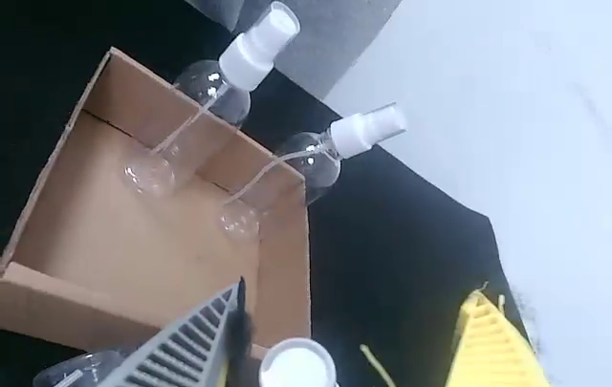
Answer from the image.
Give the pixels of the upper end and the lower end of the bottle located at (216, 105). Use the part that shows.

(286, 6) and (150, 198)

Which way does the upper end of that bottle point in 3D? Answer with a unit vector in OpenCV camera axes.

(0.58, -0.46, -0.68)

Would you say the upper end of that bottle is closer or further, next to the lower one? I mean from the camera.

Closer.

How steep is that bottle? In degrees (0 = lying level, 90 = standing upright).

80°.

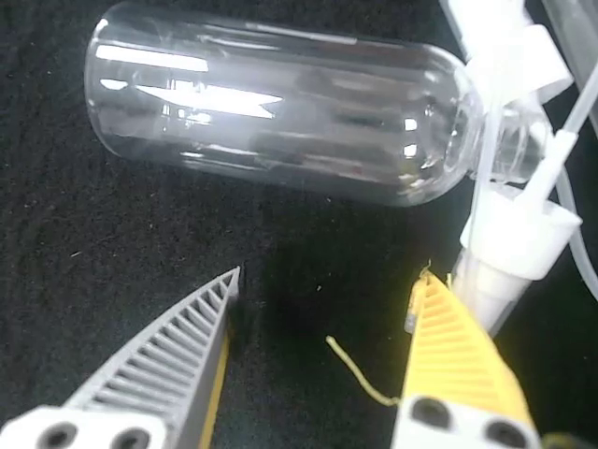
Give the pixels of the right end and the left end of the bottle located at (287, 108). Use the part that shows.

(480, 142) and (85, 72)

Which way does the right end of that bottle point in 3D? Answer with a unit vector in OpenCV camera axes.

(0.98, 0.20, -0.07)

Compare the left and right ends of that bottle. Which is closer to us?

Right.

